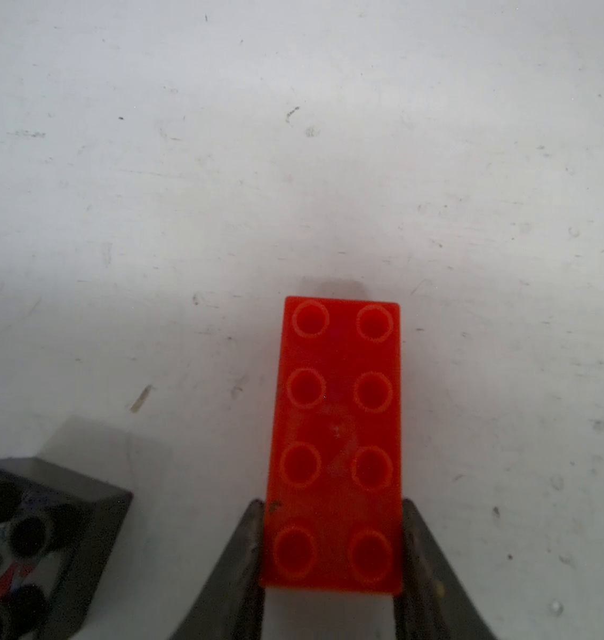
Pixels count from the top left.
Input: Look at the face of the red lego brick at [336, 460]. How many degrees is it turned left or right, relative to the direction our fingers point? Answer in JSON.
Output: {"direction": "right", "degrees": 2}
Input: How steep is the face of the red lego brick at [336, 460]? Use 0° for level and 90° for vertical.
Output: 1 deg
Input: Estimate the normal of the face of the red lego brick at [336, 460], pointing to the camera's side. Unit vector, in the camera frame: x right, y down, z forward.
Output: [-0.04, -0.28, -0.96]
